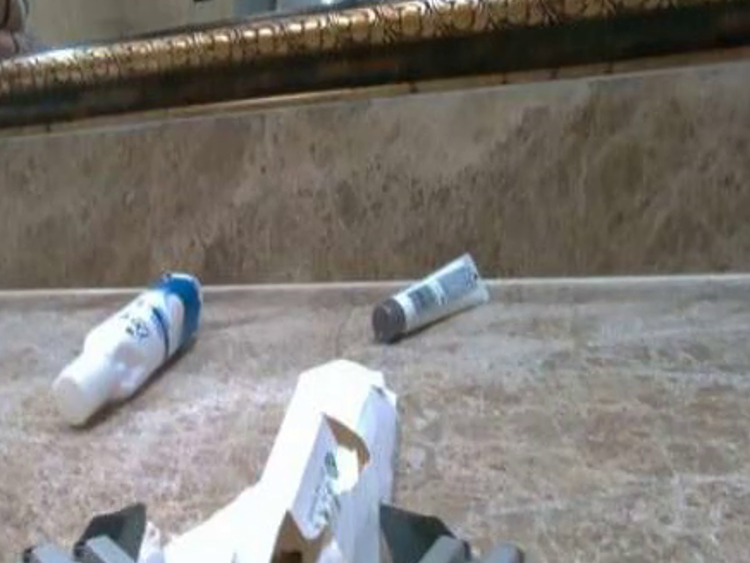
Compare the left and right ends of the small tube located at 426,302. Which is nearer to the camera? Left.
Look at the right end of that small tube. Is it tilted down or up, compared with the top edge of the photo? Up.
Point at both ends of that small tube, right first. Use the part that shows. 482,273 and 372,329
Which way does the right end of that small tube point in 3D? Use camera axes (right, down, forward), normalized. (0.67, -0.23, 0.71)
